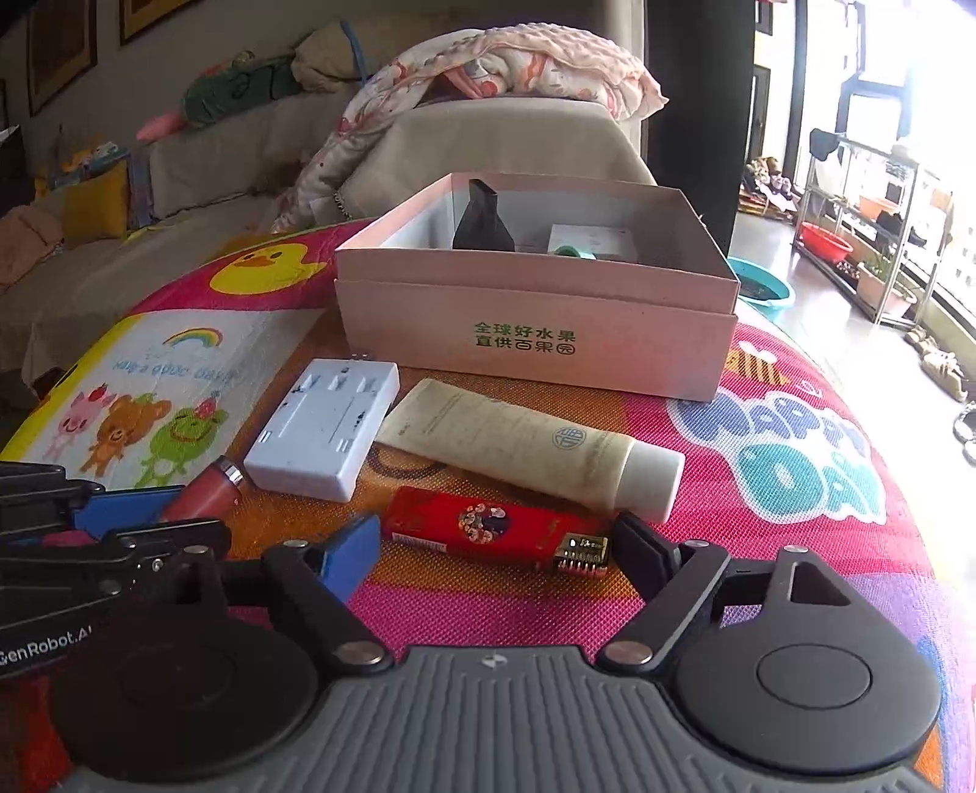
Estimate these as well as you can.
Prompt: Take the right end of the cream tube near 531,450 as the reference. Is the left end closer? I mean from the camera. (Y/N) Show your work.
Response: Ends: left 387,401; right 676,497
Axis, right to left (right, down, forward): [-0.82, -0.23, 0.52]
Result: N

